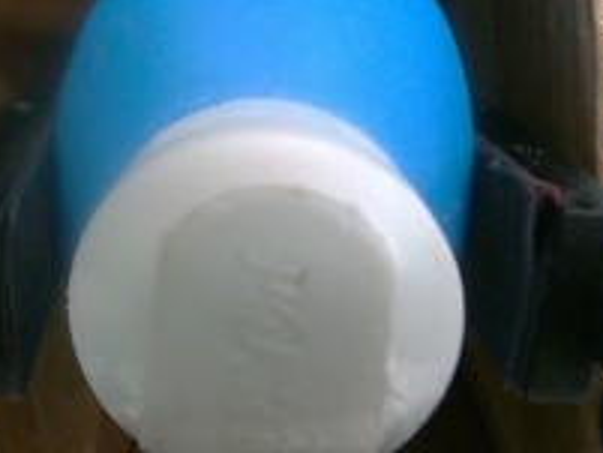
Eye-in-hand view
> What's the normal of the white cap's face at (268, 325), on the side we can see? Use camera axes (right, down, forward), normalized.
x=0.09, y=0.34, z=-0.94
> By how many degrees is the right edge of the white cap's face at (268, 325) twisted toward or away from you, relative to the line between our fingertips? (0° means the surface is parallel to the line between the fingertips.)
Toward by 5°
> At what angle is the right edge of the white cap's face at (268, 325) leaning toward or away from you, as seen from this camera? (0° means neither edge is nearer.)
Away by 2°
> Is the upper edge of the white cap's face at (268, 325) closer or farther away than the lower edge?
Closer
